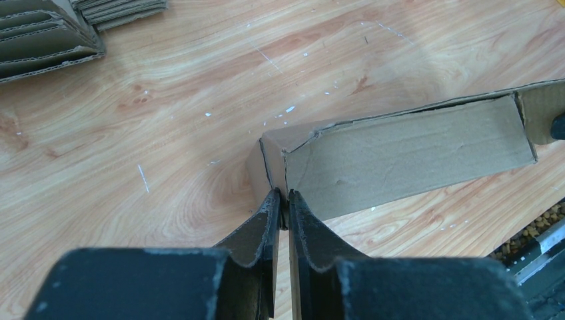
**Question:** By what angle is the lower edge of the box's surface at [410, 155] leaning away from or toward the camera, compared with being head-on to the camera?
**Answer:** toward by 9 degrees

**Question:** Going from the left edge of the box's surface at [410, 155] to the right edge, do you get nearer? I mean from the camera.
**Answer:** no

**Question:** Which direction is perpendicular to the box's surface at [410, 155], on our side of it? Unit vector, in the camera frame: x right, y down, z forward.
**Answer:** (0.18, -0.11, -0.98)

